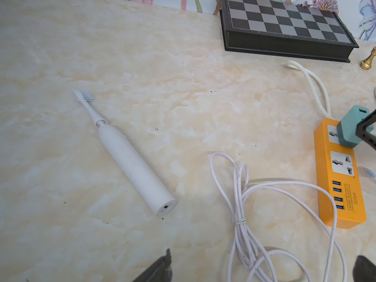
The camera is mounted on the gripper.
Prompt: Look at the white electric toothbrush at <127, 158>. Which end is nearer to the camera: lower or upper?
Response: Lower.

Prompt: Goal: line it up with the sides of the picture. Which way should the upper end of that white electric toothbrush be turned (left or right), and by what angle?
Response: Turn it 37° right.

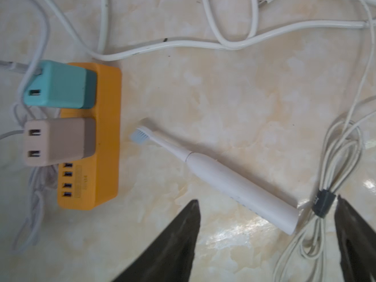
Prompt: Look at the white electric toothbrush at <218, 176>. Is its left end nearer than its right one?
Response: No.

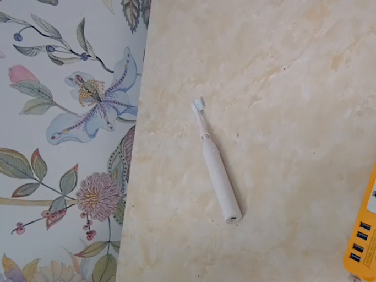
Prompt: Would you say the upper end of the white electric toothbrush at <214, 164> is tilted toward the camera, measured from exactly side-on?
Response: No.

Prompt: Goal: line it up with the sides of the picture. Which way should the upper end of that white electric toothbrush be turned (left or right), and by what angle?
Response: Turn it 19° right.

